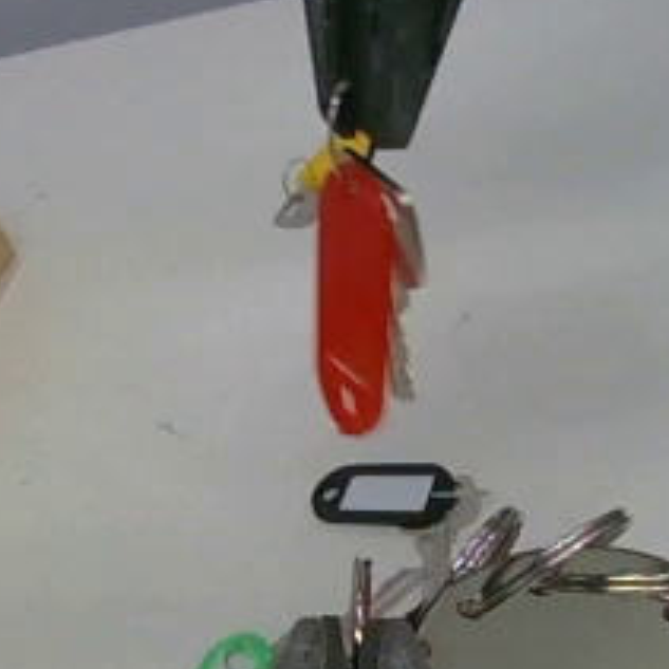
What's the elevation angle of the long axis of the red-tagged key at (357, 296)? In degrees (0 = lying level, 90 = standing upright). 67 degrees.
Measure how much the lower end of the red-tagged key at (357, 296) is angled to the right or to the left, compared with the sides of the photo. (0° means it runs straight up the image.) Right by 2 degrees.
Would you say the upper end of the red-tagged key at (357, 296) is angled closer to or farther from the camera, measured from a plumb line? Farther.
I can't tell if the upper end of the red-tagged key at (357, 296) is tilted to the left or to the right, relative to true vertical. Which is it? Right.
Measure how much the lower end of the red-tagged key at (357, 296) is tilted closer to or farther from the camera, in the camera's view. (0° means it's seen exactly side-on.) Farther by 18 degrees.
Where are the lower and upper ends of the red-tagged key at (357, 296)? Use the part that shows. (363, 432) and (352, 156)
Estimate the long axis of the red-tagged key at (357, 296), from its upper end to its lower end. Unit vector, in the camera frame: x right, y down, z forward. (0.04, 0.94, 0.34)
